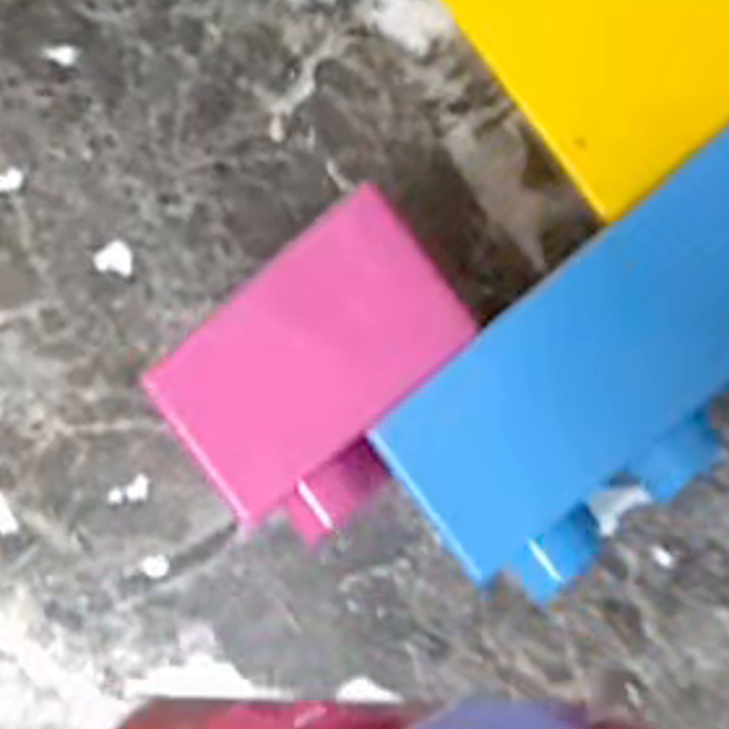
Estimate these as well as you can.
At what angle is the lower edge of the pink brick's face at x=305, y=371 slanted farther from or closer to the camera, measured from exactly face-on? farther by 1 degree
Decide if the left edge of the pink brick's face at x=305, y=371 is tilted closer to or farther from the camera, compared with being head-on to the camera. farther
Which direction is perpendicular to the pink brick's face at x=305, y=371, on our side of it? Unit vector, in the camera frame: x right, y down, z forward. (-0.13, 0.01, -0.99)
